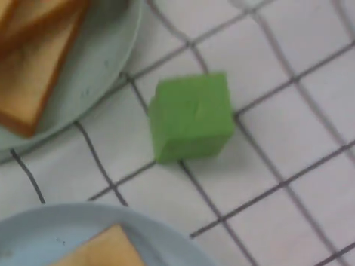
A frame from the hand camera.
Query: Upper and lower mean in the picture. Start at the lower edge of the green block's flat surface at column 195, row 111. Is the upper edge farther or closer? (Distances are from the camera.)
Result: Farther.
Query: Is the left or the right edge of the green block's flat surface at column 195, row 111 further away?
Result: The right edge.
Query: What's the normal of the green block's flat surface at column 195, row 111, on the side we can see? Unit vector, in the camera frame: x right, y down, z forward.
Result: x=0.19, y=-0.40, z=-0.90
